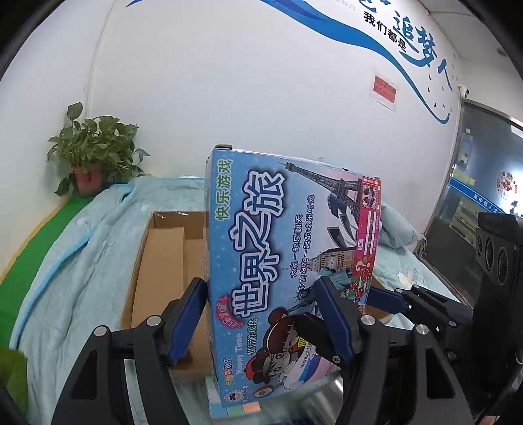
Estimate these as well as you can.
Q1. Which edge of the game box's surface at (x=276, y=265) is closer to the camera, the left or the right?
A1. the left edge

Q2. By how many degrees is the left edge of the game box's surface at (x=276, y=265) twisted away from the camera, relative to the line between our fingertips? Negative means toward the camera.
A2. -21

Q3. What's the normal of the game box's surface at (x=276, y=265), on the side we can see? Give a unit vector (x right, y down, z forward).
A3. x=0.38, y=0.07, z=-0.92

